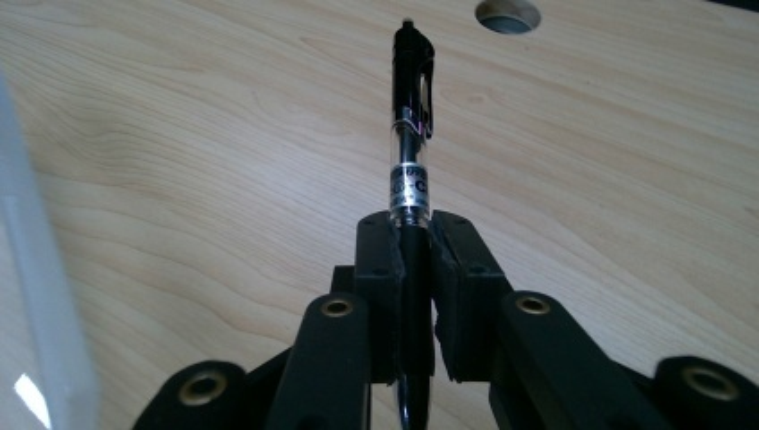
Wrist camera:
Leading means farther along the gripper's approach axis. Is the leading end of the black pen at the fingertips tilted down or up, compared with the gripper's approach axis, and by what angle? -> up by 54 degrees
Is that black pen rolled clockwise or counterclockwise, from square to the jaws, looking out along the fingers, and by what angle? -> 0 degrees
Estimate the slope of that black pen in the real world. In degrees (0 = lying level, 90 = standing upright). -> 13 degrees
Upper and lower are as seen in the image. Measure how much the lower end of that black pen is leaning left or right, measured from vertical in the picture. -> right by 2 degrees
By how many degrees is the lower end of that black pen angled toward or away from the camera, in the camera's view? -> toward by 21 degrees
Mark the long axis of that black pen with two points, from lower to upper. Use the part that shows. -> <419, 429> and <407, 20>
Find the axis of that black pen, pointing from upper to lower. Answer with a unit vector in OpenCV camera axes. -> [0.00, 0.95, -0.30]
